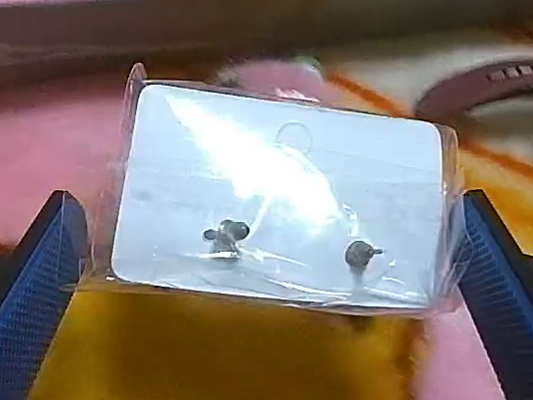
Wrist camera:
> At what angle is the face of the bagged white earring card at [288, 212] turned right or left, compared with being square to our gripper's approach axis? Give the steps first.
Normal (right, down, forward): x=0.10, y=-0.28, z=-0.96
Fingers: x=-0.02, y=-0.49, z=0.87
Result: Right by 6°.
